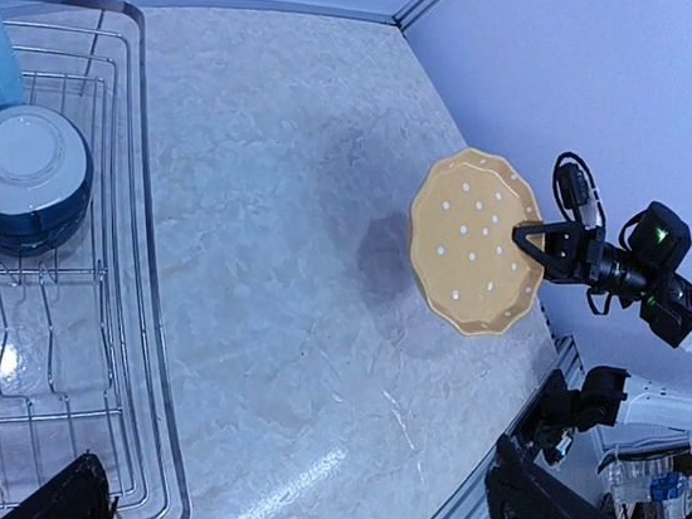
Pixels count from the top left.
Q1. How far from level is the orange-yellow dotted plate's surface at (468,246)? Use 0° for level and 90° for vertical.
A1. 22°.

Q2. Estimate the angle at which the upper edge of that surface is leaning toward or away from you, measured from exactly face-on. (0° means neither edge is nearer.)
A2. Away by 2°.

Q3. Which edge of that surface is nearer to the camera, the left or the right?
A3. Left.

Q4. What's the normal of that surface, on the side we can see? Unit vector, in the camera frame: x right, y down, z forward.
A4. [0.46, -0.01, -0.89]

